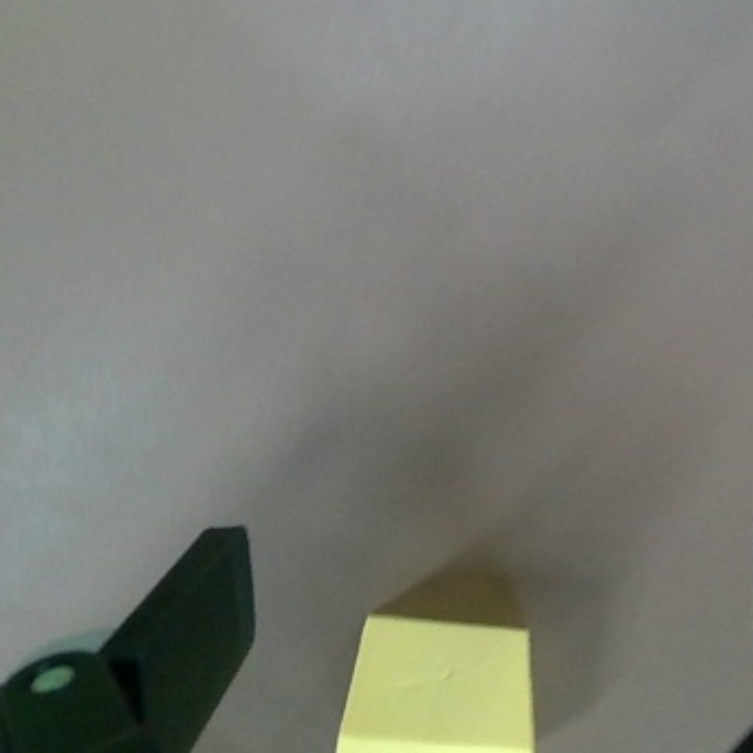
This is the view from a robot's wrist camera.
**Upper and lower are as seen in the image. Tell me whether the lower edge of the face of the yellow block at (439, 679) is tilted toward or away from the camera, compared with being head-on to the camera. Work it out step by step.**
Normal (right, down, forward): [0.09, -0.91, -0.40]
Result: Toward

